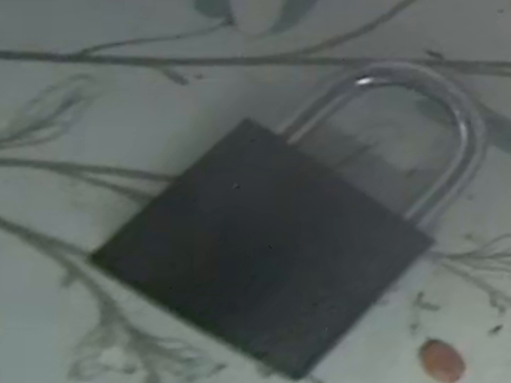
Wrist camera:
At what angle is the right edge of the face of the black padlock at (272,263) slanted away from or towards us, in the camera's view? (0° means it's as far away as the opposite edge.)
8° towards us.
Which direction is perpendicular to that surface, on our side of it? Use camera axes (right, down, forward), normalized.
x=-0.15, y=-0.10, z=-0.98
